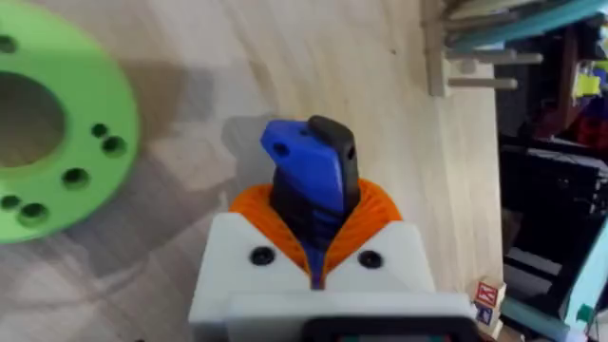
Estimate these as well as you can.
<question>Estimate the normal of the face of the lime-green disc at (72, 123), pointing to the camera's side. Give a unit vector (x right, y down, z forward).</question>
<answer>[0.65, 0.20, -0.73]</answer>
